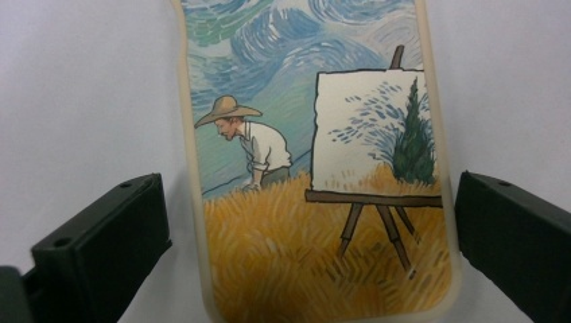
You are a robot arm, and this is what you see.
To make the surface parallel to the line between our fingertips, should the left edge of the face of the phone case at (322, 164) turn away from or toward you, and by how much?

Turn it toward me by 2°

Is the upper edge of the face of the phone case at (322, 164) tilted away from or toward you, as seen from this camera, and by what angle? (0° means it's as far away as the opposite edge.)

Away from me by 3°

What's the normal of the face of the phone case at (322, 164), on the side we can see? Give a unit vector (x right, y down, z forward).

x=-0.03, y=-0.06, z=-1.00

